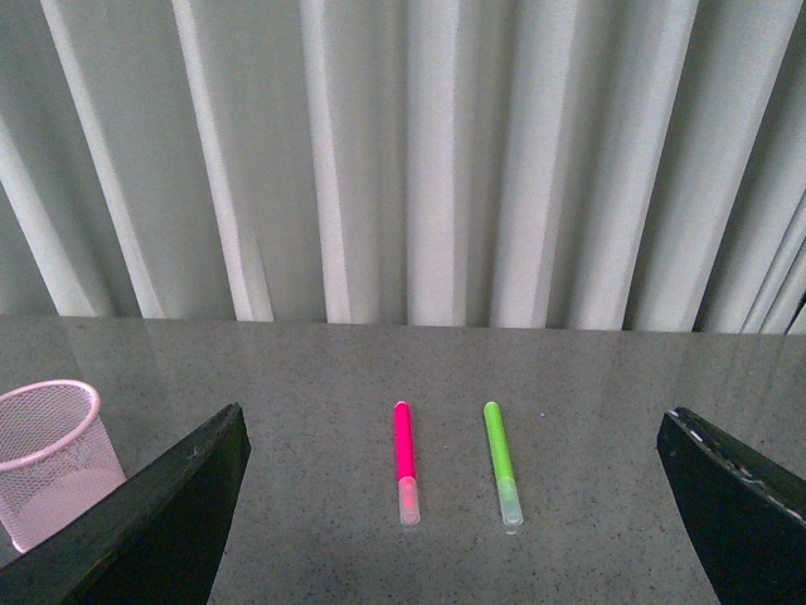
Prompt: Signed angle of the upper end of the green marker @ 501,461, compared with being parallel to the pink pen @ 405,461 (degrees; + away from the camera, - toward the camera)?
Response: 1

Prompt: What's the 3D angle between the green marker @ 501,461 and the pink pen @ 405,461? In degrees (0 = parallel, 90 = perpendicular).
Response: 4 degrees.

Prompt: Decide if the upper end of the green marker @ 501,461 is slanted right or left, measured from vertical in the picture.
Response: Left.

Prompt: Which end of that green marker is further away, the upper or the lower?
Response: Upper.

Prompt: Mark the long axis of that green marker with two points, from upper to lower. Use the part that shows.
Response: 490,402 and 513,525

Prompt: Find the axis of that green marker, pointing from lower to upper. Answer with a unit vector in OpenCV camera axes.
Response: x=0.02, y=-0.50, z=0.87

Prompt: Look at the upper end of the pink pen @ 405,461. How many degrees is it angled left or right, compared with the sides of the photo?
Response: 4 degrees left.

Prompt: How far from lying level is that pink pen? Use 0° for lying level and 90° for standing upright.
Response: 3 degrees.

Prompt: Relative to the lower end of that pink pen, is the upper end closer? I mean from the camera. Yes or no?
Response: No.

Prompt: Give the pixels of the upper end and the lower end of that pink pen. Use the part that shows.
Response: 401,401 and 410,524

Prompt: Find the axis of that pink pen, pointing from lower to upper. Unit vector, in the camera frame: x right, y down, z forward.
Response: x=-0.05, y=-0.51, z=0.86

